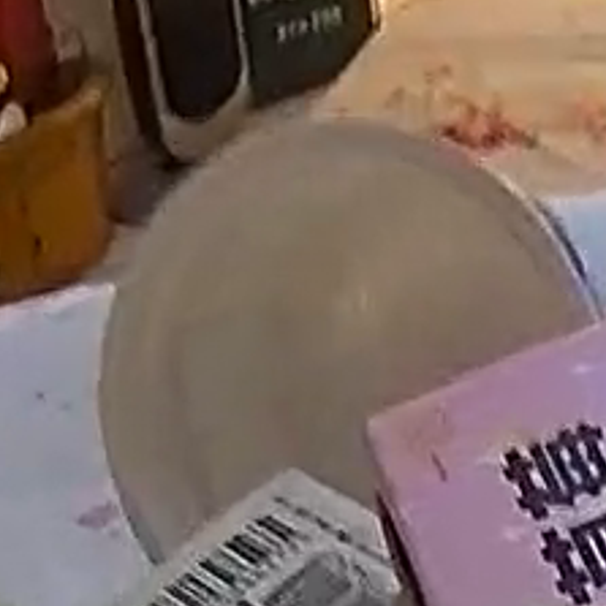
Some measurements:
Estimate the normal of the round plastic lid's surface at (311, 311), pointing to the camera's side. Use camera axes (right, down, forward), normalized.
x=-0.47, y=0.26, z=-0.84
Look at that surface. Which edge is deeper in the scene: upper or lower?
lower
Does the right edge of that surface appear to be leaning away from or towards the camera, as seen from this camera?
towards
